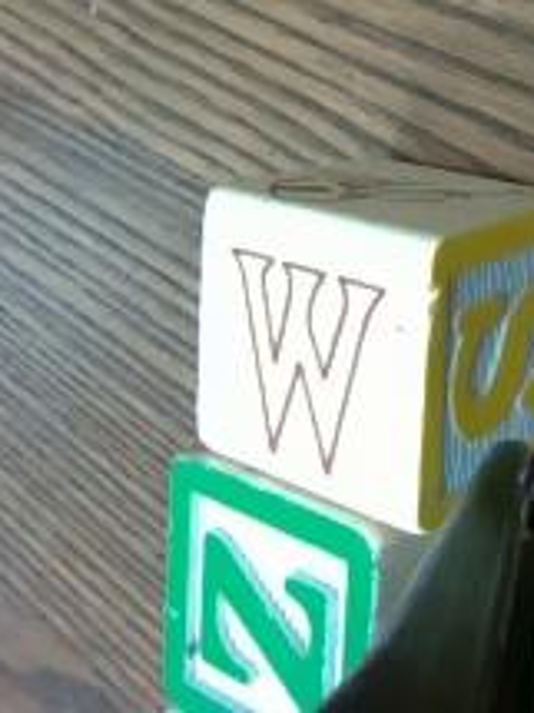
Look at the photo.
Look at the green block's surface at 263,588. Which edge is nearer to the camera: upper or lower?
Upper.
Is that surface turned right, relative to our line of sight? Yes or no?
No.
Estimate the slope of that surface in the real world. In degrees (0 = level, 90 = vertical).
1 degree.
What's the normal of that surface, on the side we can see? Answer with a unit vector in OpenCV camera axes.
[-0.71, 0.22, -0.67]
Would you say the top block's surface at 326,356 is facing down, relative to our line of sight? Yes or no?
Yes.
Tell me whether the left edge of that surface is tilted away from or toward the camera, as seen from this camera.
Away.
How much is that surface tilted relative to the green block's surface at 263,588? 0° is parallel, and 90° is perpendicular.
2 degrees.
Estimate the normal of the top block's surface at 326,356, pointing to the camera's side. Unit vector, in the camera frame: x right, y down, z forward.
[-0.70, 0.25, -0.67]
